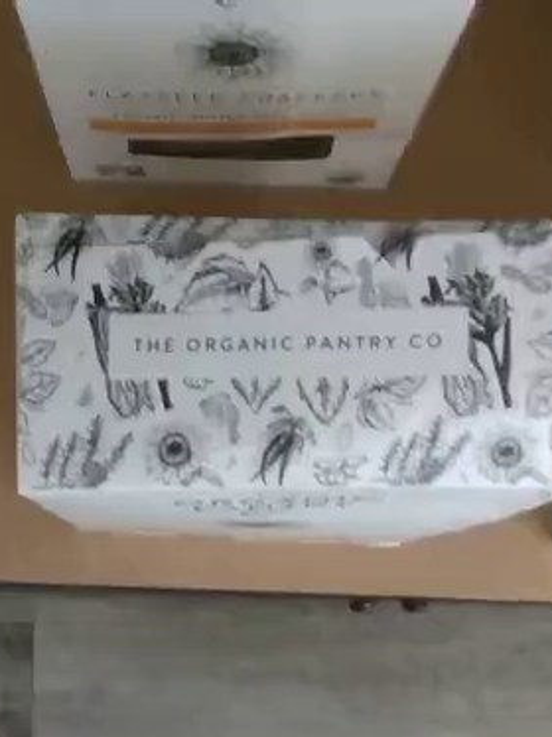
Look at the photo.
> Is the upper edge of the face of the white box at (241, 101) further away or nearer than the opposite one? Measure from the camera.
nearer
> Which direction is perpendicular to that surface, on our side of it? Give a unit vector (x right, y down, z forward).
(-0.01, 0.98, -0.18)
